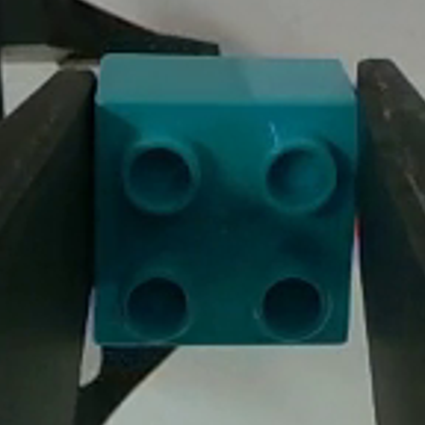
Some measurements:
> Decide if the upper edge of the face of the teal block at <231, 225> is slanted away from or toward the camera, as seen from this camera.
Toward.
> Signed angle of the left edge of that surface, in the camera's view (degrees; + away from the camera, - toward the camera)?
-1
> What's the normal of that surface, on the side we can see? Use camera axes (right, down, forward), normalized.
(0.00, 0.37, -0.93)
